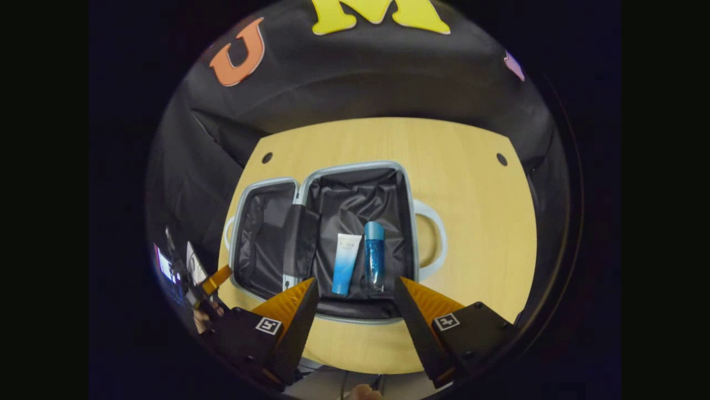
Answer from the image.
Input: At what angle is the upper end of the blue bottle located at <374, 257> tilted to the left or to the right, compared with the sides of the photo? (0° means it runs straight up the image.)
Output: left by 1 degree
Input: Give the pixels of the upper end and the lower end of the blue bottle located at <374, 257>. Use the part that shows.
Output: <373, 221> and <374, 292>
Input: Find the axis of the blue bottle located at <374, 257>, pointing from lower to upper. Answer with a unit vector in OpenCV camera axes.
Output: x=-0.02, y=-0.96, z=0.27
